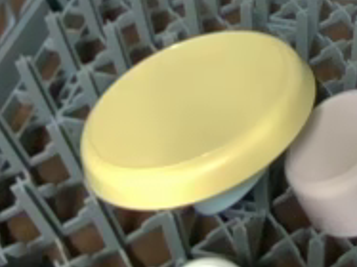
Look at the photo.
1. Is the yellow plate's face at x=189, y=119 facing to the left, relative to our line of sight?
Yes
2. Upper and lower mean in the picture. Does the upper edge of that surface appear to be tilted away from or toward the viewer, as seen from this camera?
Away from the viewer
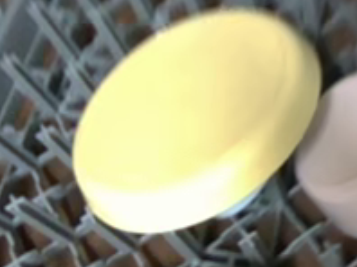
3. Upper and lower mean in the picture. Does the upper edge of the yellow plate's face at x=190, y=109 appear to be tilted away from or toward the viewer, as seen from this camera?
Away from the viewer
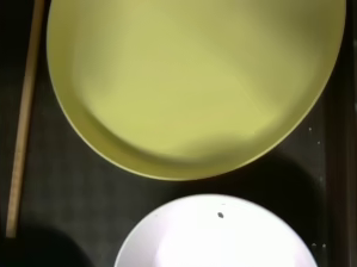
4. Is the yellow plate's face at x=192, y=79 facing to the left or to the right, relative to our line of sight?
To the left
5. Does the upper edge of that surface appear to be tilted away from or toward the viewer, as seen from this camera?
Away from the viewer
